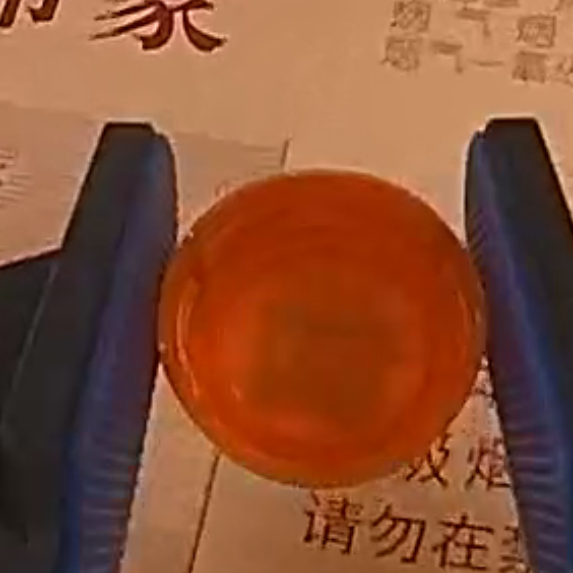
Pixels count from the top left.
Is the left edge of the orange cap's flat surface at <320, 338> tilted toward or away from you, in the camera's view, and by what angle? Away from me by 4 degrees.
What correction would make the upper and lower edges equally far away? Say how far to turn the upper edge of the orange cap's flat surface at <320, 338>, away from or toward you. Turn it away from me by 7 degrees.
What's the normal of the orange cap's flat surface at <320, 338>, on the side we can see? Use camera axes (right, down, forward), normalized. x=-0.09, y=0.08, z=-0.99
